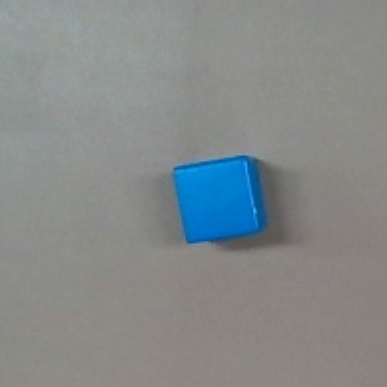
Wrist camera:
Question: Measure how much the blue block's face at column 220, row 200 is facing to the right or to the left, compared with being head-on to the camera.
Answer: 14 degrees left

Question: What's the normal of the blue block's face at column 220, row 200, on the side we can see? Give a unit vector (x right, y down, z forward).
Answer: (-0.27, 0.01, -0.96)

